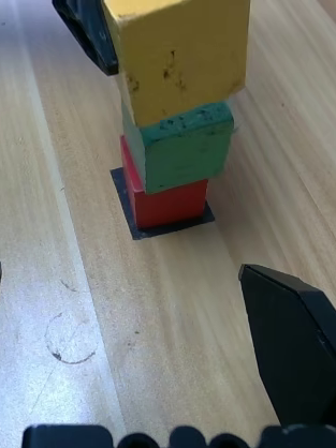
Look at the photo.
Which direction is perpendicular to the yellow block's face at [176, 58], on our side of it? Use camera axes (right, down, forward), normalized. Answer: (0.30, 0.75, -0.58)
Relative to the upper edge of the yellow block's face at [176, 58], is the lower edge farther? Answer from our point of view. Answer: yes
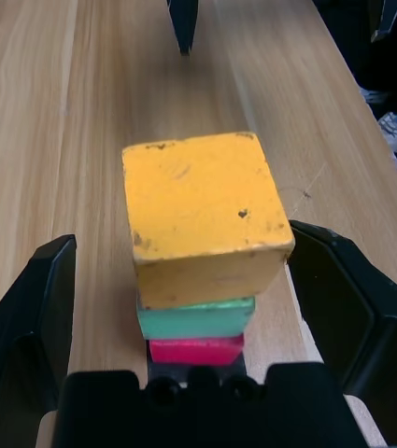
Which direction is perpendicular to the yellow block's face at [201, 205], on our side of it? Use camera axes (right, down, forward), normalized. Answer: (0.05, -0.52, -0.85)
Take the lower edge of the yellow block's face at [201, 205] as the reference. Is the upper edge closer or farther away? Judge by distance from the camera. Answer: farther away
